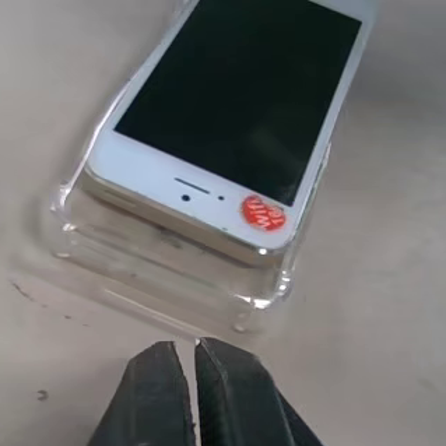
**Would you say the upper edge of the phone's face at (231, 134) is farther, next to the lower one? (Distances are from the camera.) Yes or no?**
Yes.

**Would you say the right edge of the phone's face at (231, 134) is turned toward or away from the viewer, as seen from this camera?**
Away from the viewer.

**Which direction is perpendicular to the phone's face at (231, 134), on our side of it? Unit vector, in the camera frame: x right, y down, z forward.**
[0.26, -0.59, -0.76]

